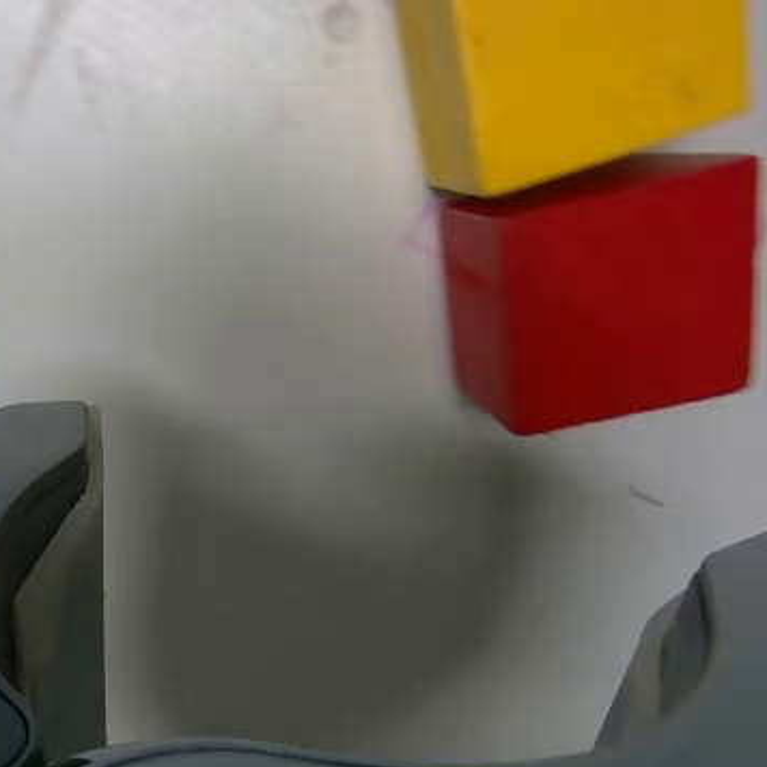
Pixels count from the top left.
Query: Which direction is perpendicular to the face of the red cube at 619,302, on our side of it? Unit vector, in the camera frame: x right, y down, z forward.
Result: (0.21, 0.28, -0.94)
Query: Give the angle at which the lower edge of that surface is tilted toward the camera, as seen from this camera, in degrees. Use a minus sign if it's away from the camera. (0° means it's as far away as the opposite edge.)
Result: -13
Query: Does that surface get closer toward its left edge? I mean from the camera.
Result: Yep.
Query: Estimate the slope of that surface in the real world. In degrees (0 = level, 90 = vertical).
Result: 2 degrees.
